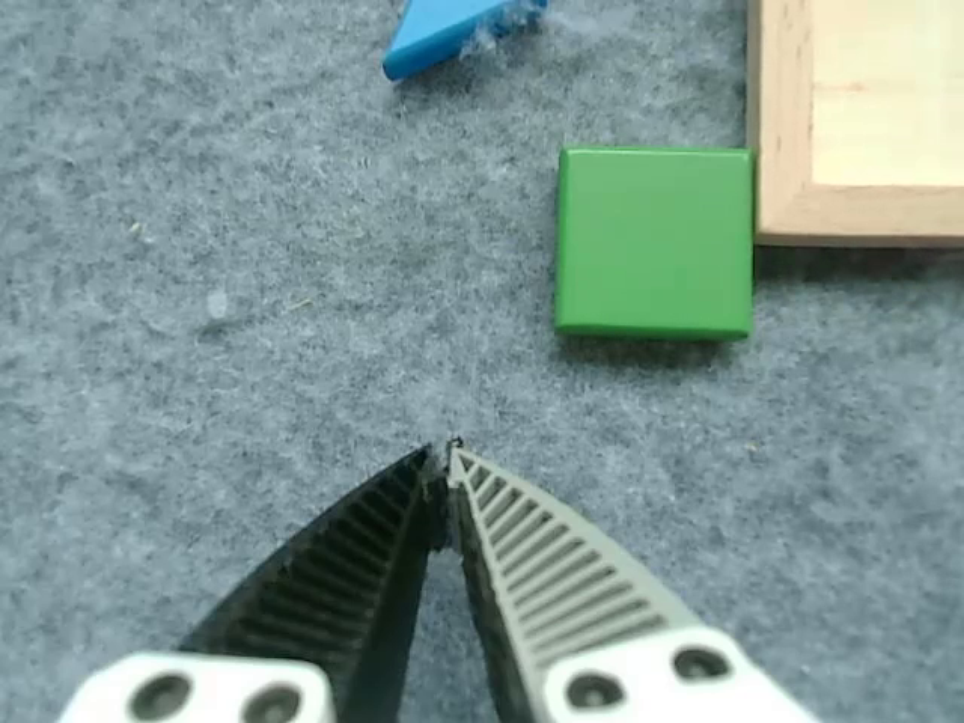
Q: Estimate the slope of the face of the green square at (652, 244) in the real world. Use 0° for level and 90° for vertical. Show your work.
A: Normal (right, down, forward): [-0.06, -0.07, -1.00]
Up: [-0.07, -0.06, -1.00]
Result: 1°
